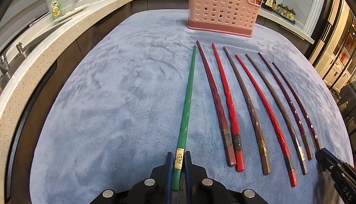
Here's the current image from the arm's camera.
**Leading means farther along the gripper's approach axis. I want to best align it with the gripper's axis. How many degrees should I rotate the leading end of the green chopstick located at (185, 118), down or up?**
turn it down by 43 degrees

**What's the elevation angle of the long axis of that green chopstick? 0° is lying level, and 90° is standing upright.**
1 degree

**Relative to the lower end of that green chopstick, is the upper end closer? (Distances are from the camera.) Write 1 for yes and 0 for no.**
0

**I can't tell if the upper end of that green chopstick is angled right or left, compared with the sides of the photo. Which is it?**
right

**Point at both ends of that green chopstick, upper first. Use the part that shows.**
(195, 45) and (174, 190)

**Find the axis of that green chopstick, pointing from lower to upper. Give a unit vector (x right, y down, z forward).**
(0.15, -0.76, 0.63)

